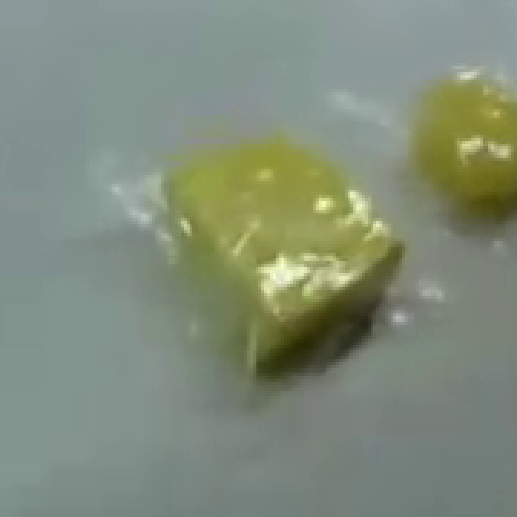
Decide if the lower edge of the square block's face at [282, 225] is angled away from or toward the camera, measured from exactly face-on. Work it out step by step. Normal (right, down, forward): [0.20, -0.56, -0.81]
Result: toward the camera
